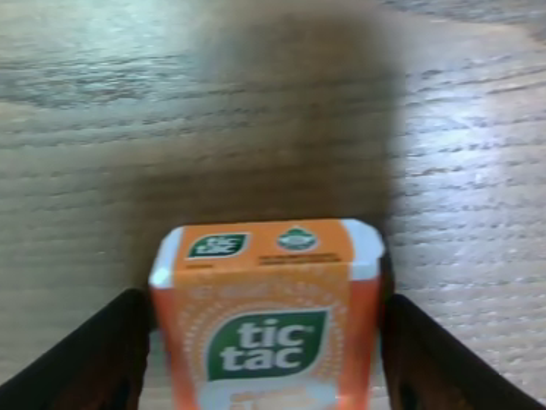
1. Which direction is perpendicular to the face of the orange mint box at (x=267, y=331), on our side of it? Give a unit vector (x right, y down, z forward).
x=0.03, y=0.43, z=-0.90
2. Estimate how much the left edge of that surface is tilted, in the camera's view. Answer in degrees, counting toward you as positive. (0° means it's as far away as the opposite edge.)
2
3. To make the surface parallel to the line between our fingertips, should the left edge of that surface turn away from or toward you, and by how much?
Turn it 4 degrees away from me
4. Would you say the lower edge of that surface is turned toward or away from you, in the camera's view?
Away
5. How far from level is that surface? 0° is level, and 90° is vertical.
1 degree
